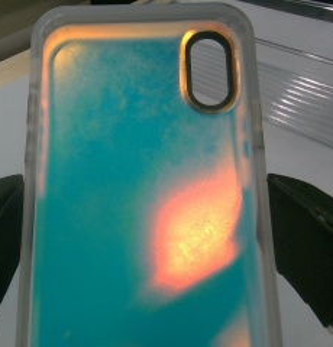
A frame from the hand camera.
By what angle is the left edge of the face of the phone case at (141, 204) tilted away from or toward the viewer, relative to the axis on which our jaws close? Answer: 0 degrees
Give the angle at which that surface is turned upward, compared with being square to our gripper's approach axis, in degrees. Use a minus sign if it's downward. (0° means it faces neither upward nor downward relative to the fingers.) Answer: 26
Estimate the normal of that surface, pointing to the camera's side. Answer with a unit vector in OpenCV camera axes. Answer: x=0.16, y=-0.15, z=-0.98
